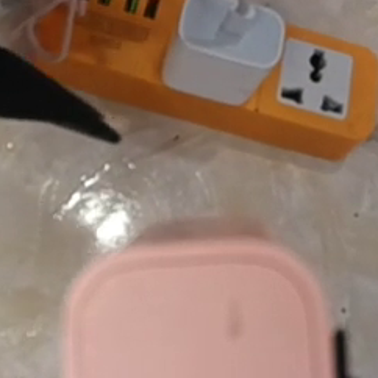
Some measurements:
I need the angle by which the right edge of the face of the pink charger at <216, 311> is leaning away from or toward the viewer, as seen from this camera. 2 degrees toward the viewer
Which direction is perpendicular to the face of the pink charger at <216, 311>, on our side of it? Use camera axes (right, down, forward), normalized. [-0.07, -0.15, -0.99]
